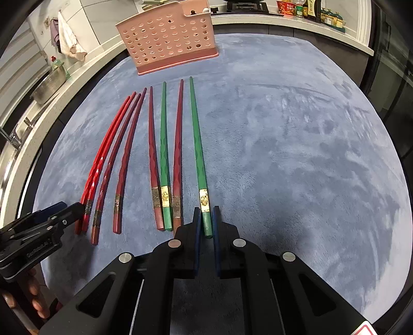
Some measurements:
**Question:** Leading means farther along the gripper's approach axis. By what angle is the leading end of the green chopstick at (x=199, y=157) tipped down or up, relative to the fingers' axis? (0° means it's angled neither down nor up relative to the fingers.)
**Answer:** 46 deg up.

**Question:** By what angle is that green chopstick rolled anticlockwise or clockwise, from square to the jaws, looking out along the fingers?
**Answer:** 10 deg anticlockwise.

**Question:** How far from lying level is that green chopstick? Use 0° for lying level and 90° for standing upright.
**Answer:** 0 deg.

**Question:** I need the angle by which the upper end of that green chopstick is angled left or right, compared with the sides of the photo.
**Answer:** 6 deg left.

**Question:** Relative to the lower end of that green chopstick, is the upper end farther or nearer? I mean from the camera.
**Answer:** Farther.

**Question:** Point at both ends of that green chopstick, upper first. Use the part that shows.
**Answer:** (x=190, y=76) and (x=209, y=238)

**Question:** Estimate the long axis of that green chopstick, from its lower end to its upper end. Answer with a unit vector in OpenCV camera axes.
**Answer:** (-0.12, -0.85, 0.52)

